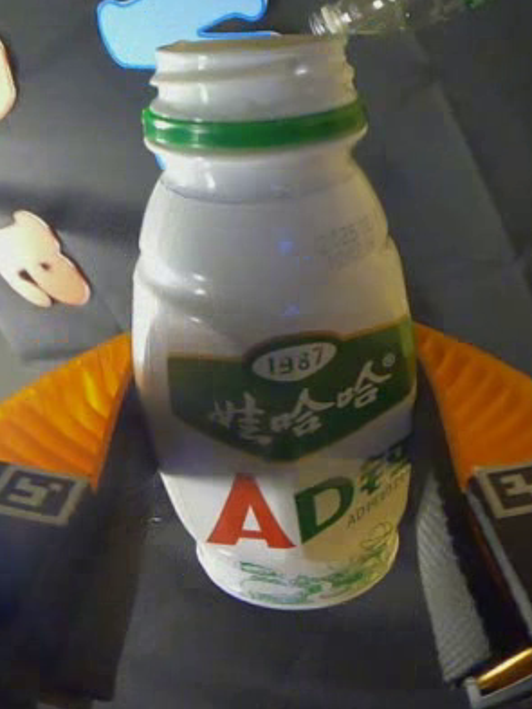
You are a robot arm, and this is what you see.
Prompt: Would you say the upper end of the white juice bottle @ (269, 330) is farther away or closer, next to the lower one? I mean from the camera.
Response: closer

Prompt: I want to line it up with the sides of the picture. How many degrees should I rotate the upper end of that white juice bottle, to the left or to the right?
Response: turn it 6 degrees to the right

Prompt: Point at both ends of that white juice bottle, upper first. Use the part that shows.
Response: (245, 38) and (302, 608)

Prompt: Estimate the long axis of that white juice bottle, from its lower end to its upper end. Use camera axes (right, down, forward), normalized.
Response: x=-0.07, y=-0.89, z=-0.45

